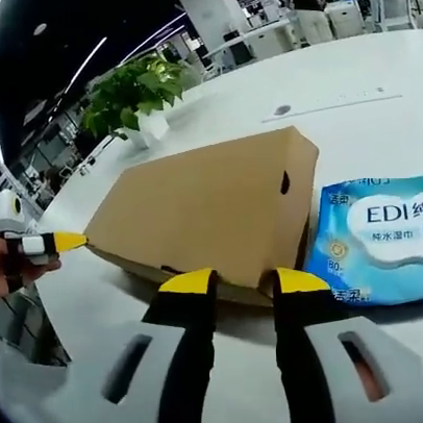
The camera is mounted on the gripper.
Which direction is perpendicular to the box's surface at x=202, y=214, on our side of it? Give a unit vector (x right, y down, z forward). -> x=-0.54, y=-0.52, z=-0.66
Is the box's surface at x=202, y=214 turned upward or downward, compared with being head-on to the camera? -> Upward
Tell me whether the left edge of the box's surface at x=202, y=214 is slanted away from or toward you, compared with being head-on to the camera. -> Away from me
